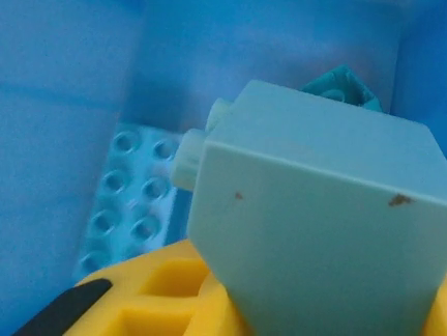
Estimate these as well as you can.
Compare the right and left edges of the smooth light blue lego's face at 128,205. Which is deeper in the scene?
left
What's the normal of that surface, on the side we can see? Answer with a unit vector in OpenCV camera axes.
(-0.15, 0.02, -0.99)
